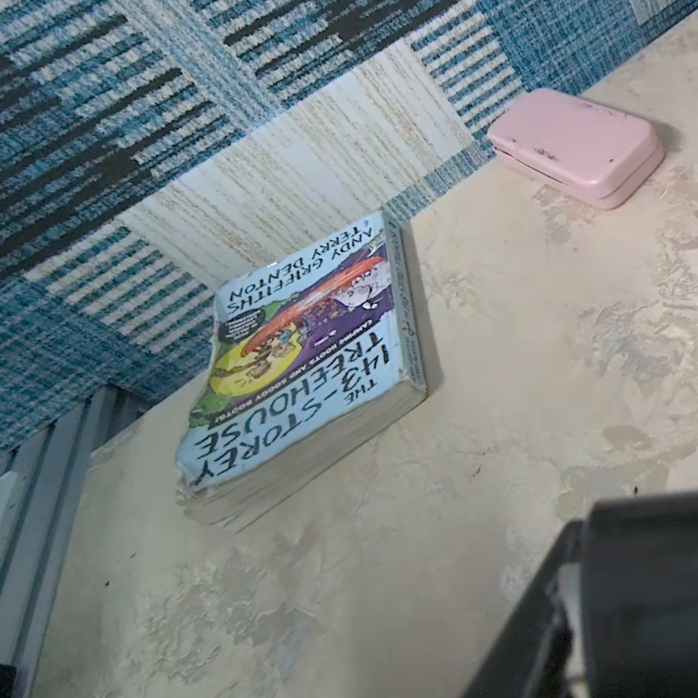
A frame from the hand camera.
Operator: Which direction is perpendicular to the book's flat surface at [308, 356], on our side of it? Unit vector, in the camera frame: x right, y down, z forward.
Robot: (-0.56, -0.61, -0.56)
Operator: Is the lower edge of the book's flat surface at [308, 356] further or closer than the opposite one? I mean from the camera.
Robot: closer
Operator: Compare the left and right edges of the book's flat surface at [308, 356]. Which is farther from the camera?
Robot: the left edge
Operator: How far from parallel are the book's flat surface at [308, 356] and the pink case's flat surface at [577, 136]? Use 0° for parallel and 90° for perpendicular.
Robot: 6 degrees
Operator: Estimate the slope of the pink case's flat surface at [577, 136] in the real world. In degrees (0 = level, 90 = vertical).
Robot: 1 degree
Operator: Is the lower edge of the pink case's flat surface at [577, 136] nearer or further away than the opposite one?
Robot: nearer
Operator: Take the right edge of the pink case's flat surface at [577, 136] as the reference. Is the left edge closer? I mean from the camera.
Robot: no
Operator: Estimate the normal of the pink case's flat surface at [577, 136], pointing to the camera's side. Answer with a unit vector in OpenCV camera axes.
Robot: (-0.65, -0.55, -0.52)
